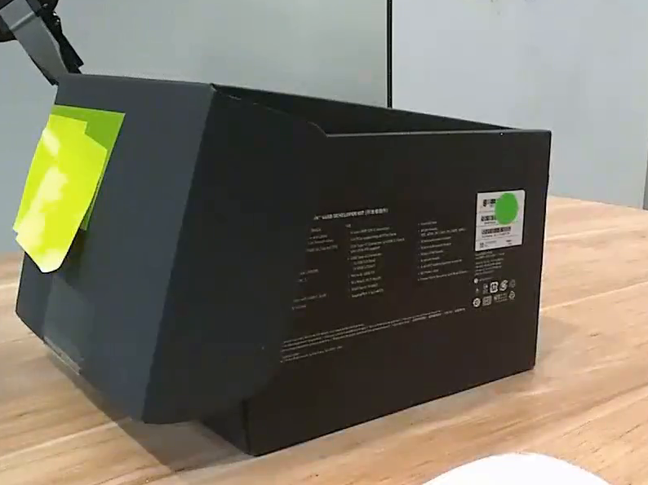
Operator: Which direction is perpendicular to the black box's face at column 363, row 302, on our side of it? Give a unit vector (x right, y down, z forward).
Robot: (0.52, 0.15, -0.84)
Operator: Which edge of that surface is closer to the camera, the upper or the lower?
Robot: the upper edge
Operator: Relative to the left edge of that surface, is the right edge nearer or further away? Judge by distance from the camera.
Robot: further away
